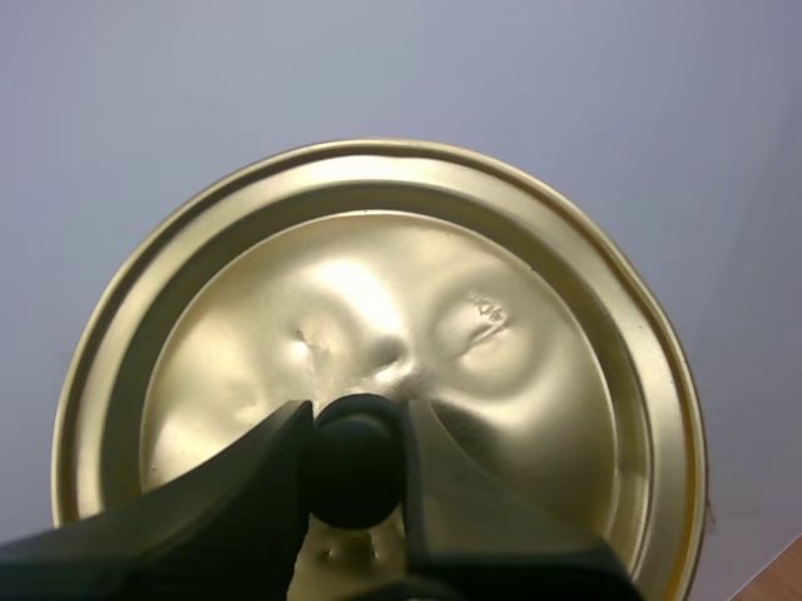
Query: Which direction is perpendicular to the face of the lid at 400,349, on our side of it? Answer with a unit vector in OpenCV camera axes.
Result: [-0.08, -0.10, -0.99]
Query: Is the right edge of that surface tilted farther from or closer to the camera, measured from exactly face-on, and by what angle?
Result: Closer by 5°.
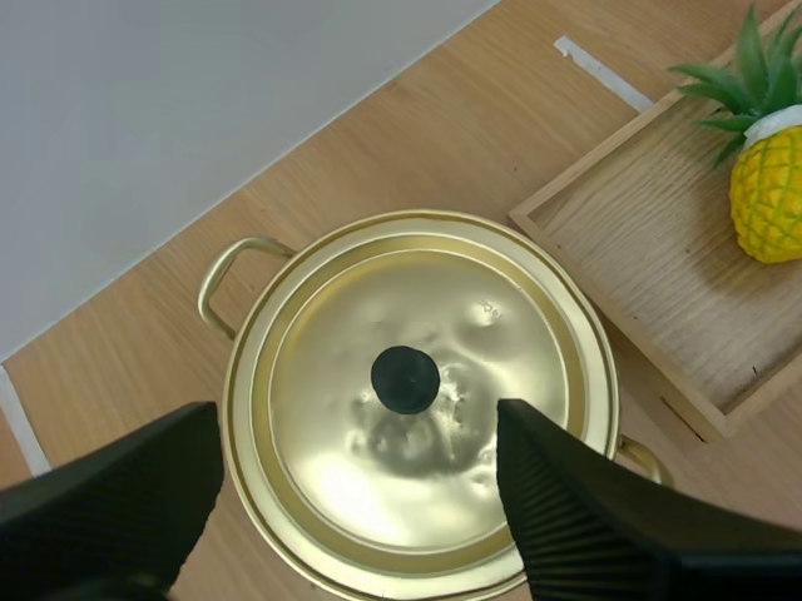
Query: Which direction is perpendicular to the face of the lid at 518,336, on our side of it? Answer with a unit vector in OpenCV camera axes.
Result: [-0.17, -0.31, -0.94]
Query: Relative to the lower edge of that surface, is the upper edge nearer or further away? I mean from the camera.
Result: Further away.
